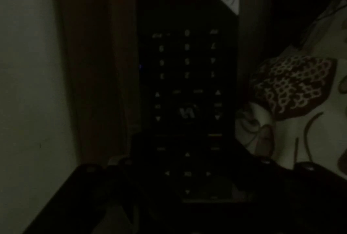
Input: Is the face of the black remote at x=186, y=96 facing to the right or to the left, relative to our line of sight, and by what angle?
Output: 4 degrees to the right
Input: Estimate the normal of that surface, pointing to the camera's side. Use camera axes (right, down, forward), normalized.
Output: x=0.01, y=0.06, z=-1.00
